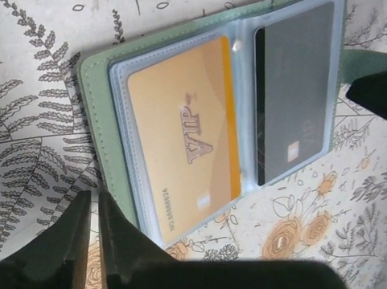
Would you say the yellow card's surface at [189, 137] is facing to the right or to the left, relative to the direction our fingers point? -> right
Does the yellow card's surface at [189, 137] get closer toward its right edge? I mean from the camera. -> no
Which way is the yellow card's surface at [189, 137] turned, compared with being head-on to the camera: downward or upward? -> down
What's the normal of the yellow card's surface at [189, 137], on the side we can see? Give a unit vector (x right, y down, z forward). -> (0.67, 0.27, -0.69)
